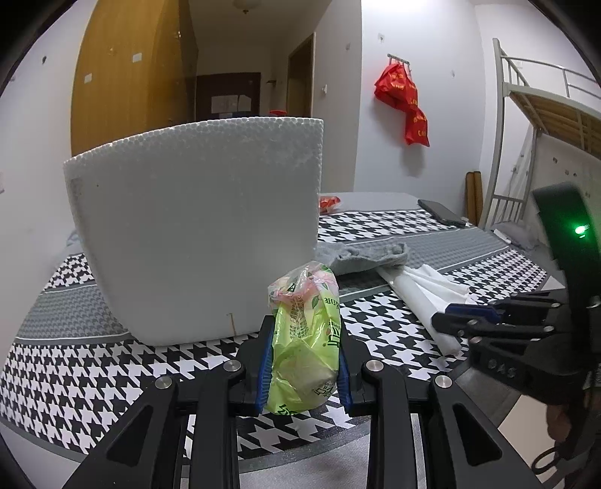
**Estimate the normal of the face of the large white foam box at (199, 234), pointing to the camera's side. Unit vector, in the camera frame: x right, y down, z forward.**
[0.33, 0.43, -0.84]

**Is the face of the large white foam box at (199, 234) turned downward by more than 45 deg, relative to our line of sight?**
Nope

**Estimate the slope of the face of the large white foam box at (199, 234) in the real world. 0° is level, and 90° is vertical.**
89 deg

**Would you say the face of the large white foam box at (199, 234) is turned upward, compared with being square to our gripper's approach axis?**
Nope

